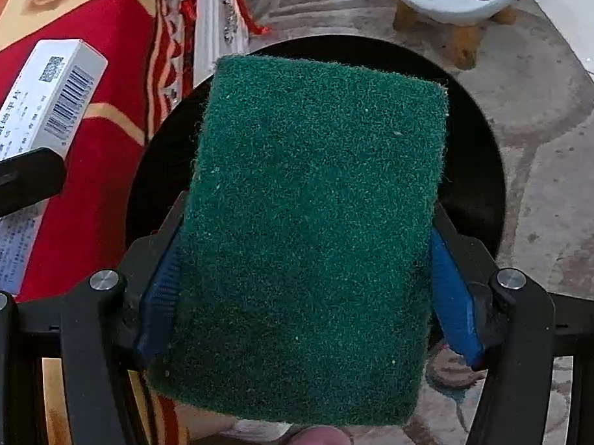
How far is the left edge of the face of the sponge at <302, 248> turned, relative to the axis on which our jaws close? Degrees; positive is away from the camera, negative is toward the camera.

-1

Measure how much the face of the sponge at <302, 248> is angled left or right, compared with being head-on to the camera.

Right by 2 deg

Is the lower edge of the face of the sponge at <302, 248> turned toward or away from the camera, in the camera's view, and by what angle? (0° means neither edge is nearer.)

0 deg

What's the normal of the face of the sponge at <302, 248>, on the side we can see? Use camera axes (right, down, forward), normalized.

x=0.02, y=-0.07, z=-1.00

